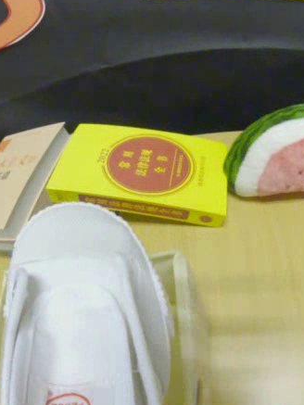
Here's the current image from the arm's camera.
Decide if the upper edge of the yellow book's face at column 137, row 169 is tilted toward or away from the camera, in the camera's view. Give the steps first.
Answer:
Normal (right, down, forward): x=0.07, y=-0.56, z=-0.83
Result: Away.
